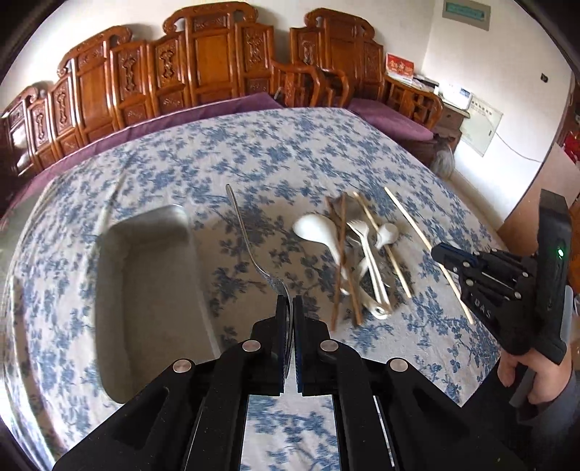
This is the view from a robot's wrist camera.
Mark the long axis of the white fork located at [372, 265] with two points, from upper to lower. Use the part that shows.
[357, 218] and [385, 312]
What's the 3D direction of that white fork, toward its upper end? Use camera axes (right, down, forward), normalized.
x=-0.13, y=-0.85, z=0.51
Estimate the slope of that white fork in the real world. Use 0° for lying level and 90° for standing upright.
9 deg
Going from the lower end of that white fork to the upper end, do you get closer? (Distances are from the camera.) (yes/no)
No
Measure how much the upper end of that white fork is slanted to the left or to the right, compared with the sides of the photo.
To the left by 16 deg
